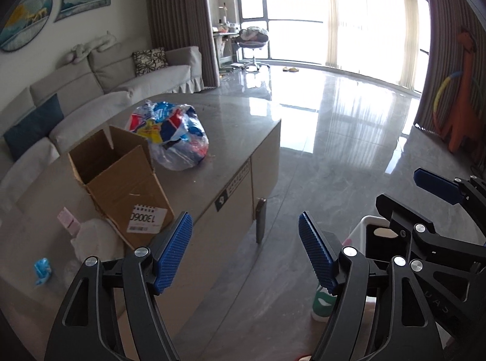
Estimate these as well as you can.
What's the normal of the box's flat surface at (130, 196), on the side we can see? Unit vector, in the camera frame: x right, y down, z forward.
(0.84, 0.34, -0.43)

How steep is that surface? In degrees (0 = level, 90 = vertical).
90 degrees

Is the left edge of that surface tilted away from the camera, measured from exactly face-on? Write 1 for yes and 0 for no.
0

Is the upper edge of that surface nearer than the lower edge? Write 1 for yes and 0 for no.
1

